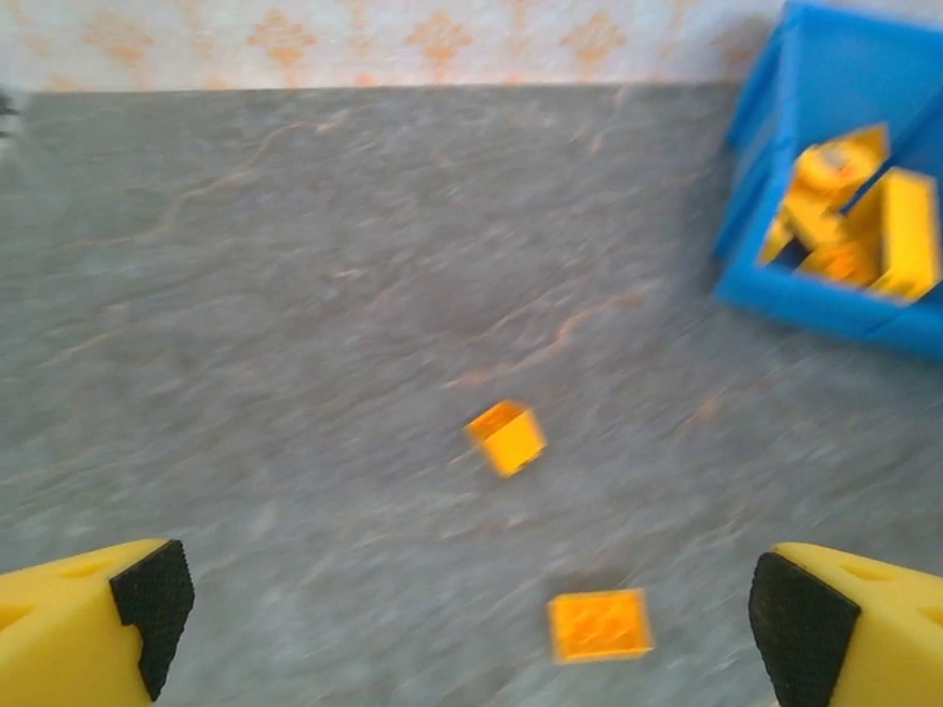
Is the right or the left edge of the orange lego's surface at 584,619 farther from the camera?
right

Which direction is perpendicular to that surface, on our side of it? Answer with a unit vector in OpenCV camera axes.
[0.09, -0.48, -0.87]

